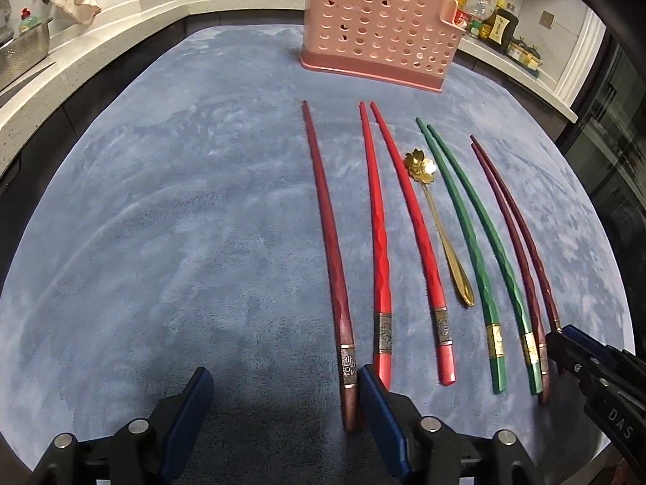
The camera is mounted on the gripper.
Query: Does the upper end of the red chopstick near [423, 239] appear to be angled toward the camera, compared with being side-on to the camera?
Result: No.
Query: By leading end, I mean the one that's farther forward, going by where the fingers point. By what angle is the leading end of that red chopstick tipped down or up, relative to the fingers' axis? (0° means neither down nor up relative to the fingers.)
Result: Up by 53°.
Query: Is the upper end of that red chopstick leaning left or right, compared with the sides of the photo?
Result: Left.
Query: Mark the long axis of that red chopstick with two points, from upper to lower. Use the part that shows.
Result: [371, 102] and [448, 384]
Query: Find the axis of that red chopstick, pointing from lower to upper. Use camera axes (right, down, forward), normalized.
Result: x=-0.06, y=-0.84, z=0.54
